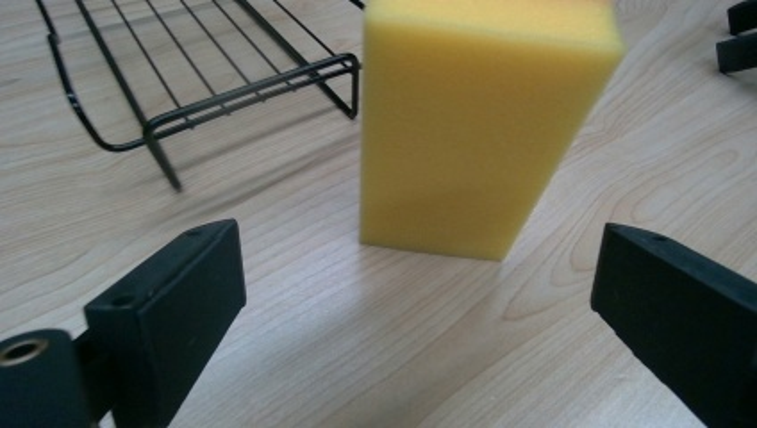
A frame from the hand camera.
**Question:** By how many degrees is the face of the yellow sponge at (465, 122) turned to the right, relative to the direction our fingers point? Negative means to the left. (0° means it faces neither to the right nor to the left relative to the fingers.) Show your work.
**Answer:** Normal (right, down, forward): x=-0.11, y=0.79, z=-0.61
Fingers: x=0.00, y=-0.30, z=0.95
Result: -8

